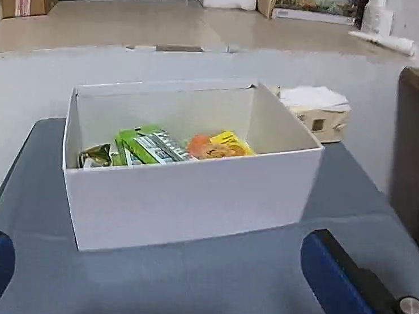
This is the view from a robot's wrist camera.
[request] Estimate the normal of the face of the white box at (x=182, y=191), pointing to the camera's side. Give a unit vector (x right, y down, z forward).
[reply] [0.28, 0.58, -0.76]
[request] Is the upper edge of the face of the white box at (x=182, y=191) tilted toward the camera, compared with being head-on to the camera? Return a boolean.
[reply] true
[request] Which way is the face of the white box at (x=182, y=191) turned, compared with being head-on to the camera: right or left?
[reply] right
